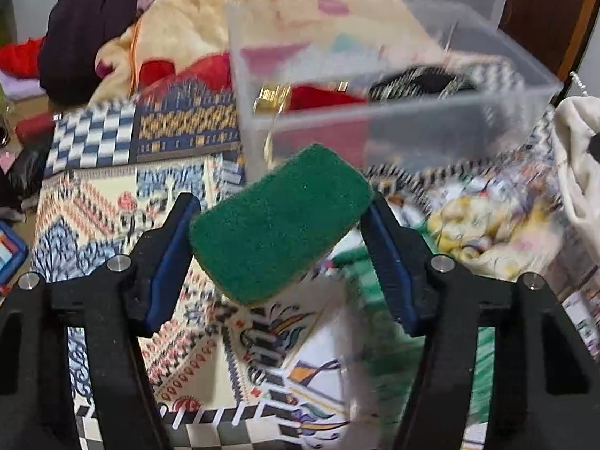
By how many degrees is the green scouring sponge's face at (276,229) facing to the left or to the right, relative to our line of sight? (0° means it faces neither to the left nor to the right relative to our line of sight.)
to the right by 1 deg
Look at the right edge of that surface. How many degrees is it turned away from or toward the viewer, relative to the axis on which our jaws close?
away from the viewer by 1 deg
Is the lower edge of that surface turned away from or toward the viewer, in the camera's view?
toward the viewer
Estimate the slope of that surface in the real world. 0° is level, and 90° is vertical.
12 deg
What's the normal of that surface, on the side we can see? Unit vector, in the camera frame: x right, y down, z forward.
x=0.08, y=-0.32, z=-0.95
